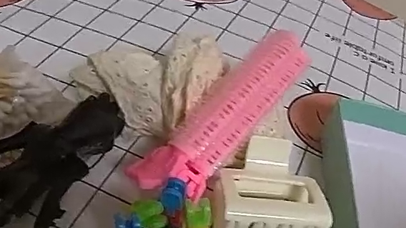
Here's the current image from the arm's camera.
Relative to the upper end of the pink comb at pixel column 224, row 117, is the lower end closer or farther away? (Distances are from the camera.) closer
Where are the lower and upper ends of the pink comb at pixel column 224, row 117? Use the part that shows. column 153, row 199 and column 297, row 37
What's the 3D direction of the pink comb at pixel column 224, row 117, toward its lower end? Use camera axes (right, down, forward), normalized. x=-0.64, y=0.72, z=-0.27
